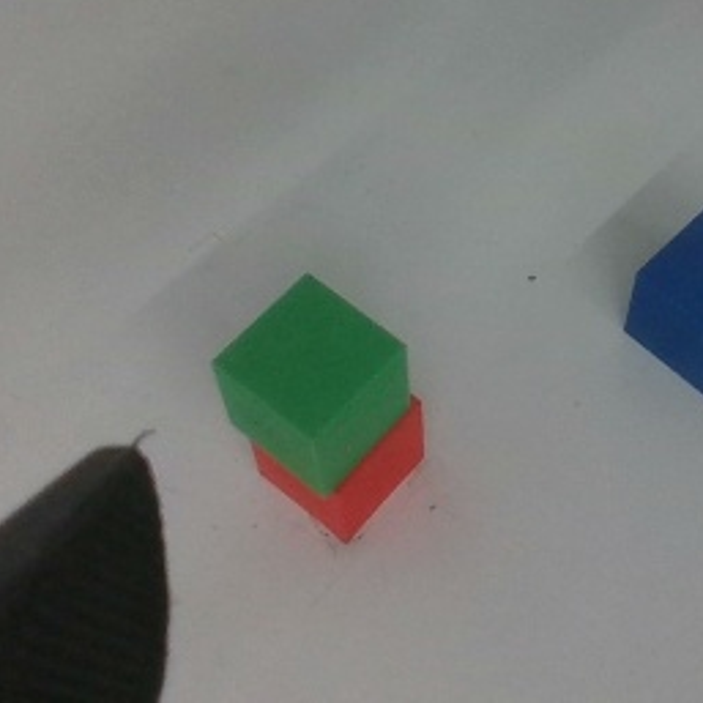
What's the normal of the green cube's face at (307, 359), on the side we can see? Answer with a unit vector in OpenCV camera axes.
x=-0.10, y=-0.42, z=-0.90

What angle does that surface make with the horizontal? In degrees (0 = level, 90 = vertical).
5 deg

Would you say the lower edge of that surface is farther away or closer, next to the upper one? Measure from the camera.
Closer

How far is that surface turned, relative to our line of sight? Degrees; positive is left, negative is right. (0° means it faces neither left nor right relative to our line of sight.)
8

